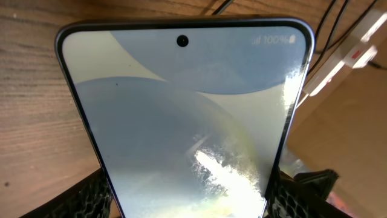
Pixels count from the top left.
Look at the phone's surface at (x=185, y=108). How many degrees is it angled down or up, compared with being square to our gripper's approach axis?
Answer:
3° down
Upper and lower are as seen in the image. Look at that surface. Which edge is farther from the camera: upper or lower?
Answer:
the lower edge
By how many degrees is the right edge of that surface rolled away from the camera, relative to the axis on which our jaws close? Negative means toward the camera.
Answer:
0
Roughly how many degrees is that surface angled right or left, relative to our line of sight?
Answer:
2° left
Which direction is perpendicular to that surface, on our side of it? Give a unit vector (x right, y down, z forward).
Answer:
[0.00, 0.49, -0.87]
